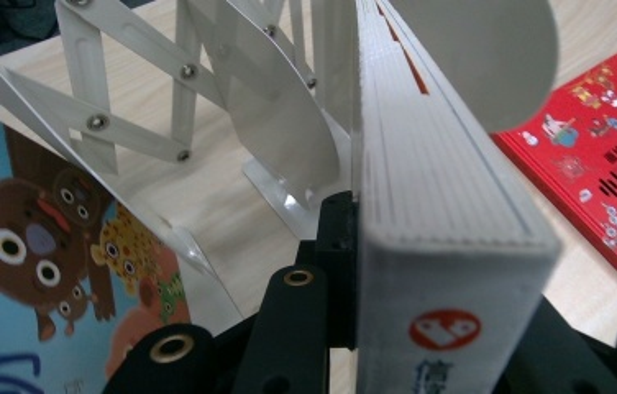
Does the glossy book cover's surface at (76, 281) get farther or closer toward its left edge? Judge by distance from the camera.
Closer
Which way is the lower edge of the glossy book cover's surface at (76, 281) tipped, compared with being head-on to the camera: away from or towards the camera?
Towards the camera
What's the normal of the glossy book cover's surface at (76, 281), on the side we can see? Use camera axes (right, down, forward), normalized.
[0.93, -0.38, -0.03]
